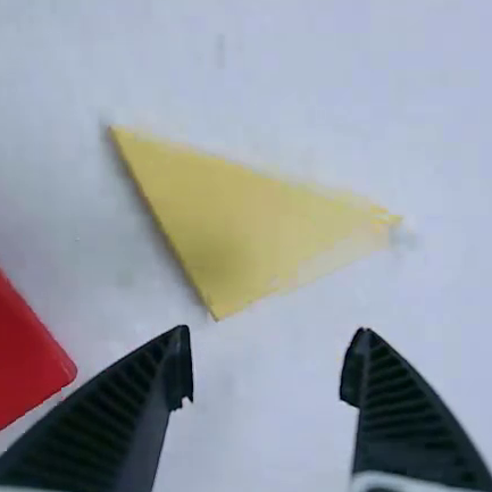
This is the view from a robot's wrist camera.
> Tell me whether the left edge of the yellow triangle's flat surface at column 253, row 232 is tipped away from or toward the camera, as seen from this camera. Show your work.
Normal (right, down, forward): (0.23, 0.18, -0.96)
Result: Toward
